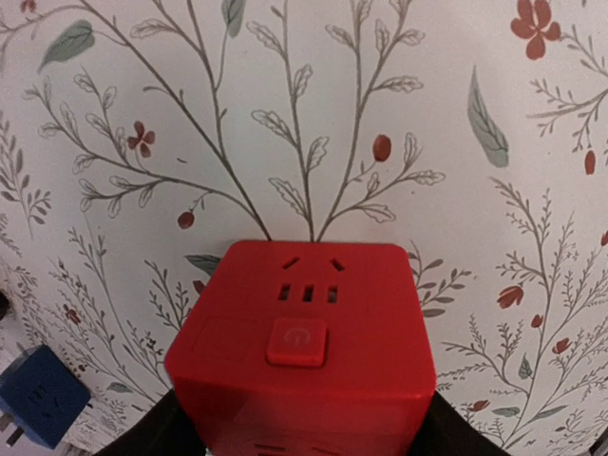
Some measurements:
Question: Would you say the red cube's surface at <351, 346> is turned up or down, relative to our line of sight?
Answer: up

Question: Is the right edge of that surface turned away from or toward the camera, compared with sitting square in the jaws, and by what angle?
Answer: toward by 2 degrees

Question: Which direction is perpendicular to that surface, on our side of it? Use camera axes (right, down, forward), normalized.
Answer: [-0.02, -0.87, -0.50]

